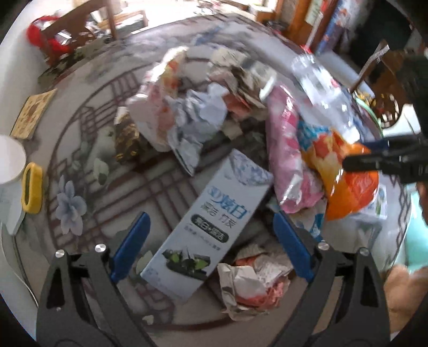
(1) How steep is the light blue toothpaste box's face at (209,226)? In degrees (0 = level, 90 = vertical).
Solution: 2 deg
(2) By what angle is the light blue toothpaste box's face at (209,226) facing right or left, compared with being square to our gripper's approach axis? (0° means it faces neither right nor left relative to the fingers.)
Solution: 4 deg right
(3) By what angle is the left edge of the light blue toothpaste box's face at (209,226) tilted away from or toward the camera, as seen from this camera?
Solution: 3 deg toward
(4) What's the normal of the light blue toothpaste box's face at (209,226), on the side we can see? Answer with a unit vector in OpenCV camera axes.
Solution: [0.07, -0.30, -0.95]
